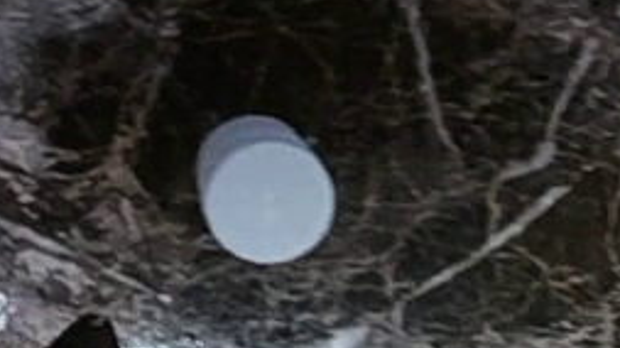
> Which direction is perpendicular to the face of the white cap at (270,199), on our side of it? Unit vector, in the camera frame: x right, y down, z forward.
(0.16, 0.22, -0.96)
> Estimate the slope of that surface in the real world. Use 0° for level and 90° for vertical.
3°
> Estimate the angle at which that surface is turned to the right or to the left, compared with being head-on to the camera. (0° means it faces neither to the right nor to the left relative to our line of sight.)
7° right
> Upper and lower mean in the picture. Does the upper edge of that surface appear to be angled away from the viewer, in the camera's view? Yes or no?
no
